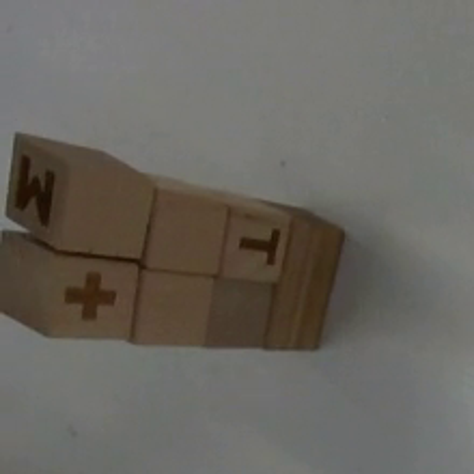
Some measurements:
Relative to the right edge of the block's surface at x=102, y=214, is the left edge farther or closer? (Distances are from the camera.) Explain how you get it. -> Normal (right, down, forward): [0.63, 0.31, -0.72]
Result: Closer
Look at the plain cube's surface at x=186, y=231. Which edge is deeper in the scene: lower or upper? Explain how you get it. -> Normal (right, down, forward): [0.59, 0.28, -0.76]
Result: Lower
